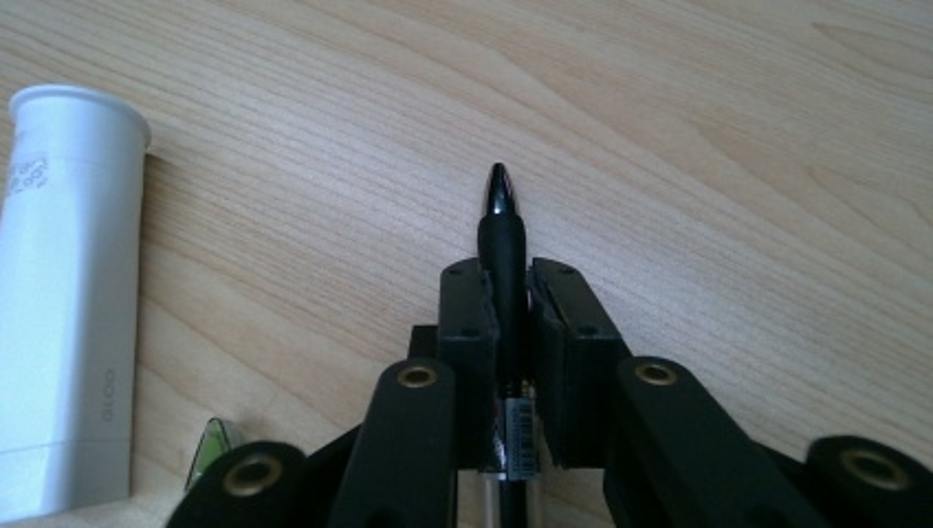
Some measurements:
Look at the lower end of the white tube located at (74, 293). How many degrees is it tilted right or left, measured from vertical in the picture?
left by 2°

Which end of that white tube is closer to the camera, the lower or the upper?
the lower end

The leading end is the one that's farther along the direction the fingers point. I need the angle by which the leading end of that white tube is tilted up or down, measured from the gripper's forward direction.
up by 55°

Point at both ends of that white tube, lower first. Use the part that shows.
(66, 509) and (81, 88)

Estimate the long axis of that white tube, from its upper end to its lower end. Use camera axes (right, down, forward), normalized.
[0.20, 0.94, -0.28]

